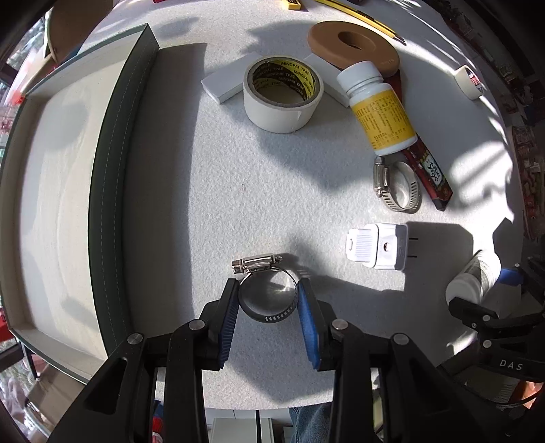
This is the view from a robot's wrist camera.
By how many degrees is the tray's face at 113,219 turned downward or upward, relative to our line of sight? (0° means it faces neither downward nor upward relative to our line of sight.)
up by 2°
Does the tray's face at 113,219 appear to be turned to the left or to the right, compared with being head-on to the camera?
right
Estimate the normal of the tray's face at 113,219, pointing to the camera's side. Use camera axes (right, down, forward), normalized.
[0.99, 0.00, 0.12]
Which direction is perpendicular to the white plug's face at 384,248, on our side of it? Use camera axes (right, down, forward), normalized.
[0.00, -0.03, -1.00]
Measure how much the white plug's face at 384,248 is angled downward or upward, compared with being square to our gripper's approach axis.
up by 14°
